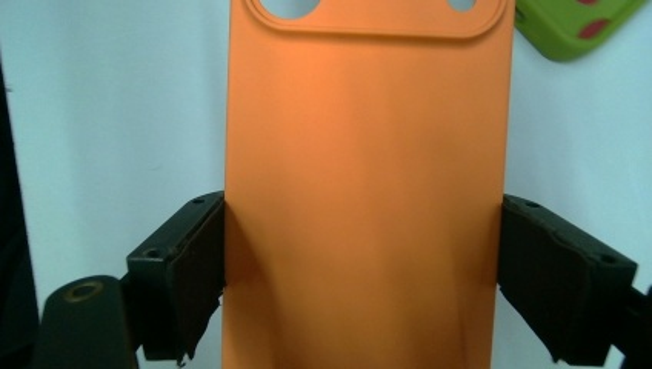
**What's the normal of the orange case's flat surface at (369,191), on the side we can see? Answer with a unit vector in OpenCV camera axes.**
(0.01, 0.04, -1.00)

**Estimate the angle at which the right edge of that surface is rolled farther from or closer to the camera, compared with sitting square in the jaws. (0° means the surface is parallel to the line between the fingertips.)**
0 deg

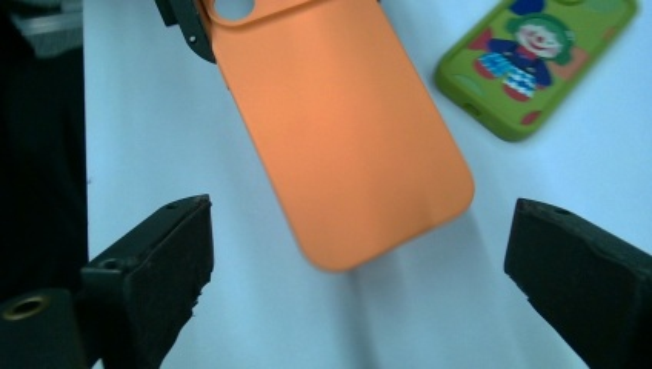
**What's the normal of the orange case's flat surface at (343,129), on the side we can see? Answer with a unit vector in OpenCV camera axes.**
(0.10, -0.26, -0.96)

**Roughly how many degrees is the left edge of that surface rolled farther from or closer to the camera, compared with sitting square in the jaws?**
closer to the camera by 6 deg

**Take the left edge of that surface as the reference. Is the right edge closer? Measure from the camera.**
no

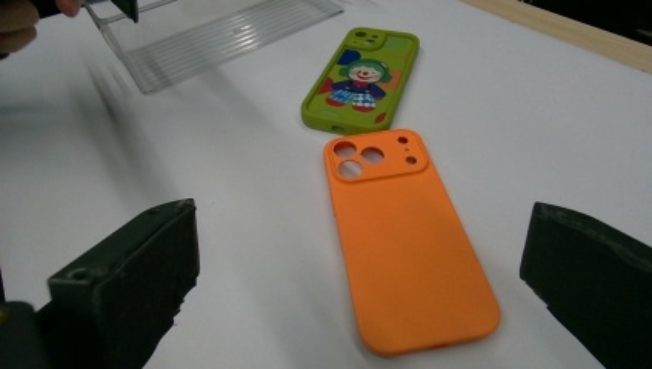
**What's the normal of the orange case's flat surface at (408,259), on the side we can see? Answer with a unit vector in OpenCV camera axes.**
(-0.07, -0.60, -0.80)

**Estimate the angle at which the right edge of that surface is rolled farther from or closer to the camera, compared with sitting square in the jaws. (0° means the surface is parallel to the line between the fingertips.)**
closer to the camera by 4 deg

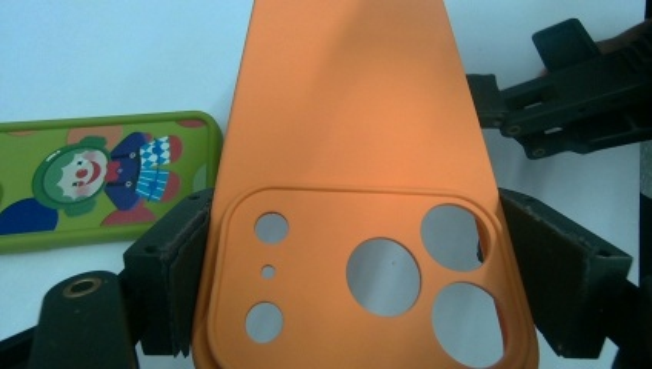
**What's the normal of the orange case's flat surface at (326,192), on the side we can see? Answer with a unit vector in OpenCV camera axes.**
(0.03, -0.41, -0.91)

